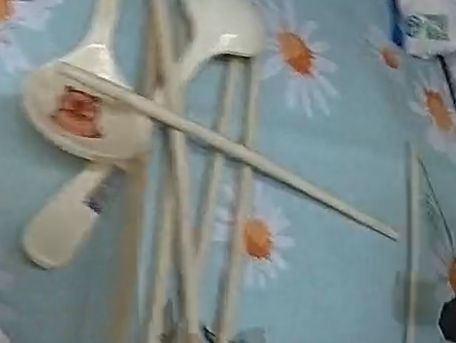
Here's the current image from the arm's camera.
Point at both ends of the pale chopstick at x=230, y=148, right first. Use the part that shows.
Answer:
x=399, y=239 and x=54, y=66
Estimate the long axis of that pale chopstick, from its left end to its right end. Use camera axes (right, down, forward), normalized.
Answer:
[0.72, 0.33, 0.61]
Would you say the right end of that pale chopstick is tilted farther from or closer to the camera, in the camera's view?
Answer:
Farther
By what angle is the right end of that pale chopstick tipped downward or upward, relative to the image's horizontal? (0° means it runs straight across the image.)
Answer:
Down by 27°
